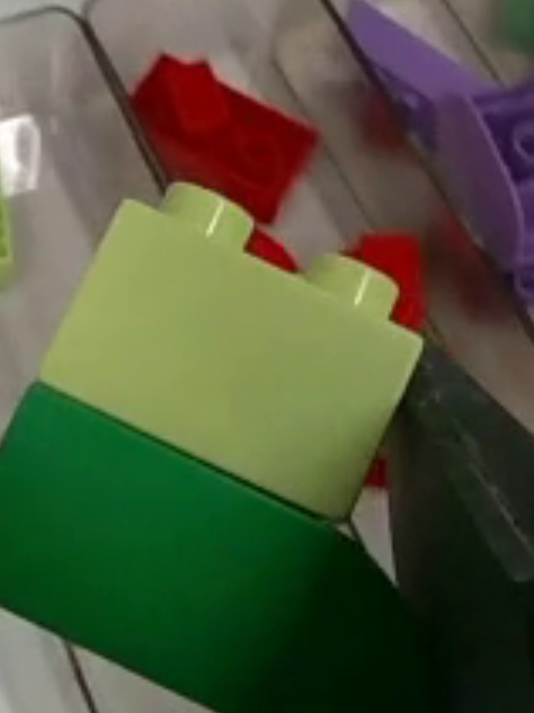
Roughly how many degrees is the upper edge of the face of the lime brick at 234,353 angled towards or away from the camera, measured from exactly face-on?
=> 8° away
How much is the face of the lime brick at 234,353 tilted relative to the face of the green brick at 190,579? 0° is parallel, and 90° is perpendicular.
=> 4°
